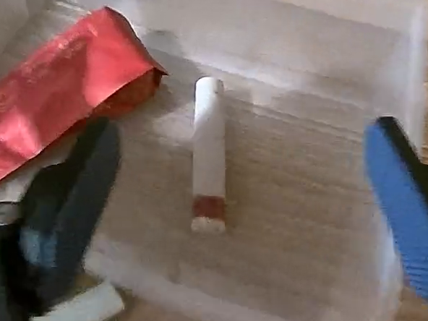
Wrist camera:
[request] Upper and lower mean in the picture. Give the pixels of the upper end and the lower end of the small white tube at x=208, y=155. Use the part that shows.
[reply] x=208, y=77 and x=210, y=233
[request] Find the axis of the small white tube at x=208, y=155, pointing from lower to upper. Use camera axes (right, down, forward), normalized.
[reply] x=-0.01, y=-0.91, z=0.41
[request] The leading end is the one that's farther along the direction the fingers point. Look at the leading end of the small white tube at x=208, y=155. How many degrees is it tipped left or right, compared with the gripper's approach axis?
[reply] left by 3°
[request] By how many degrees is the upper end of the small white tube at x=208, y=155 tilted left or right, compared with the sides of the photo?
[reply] left by 1°
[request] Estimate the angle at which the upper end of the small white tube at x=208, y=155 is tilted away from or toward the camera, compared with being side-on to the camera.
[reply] away by 26°
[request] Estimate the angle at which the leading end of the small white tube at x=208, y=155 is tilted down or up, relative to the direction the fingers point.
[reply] up by 32°
